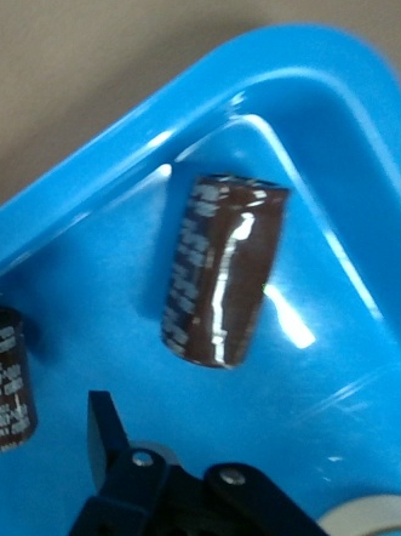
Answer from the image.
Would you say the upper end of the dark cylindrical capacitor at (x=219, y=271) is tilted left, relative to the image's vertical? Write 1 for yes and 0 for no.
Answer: 0
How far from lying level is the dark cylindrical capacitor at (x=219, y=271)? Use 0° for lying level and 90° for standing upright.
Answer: 1 degree.
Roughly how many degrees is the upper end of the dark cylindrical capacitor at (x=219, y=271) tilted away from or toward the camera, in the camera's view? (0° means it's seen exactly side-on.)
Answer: 17 degrees toward.
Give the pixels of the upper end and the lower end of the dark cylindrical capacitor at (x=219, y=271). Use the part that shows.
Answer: (x=240, y=177) and (x=199, y=363)
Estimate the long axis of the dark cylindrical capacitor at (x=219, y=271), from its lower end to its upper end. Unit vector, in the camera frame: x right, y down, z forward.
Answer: x=0.19, y=-0.94, z=-0.28
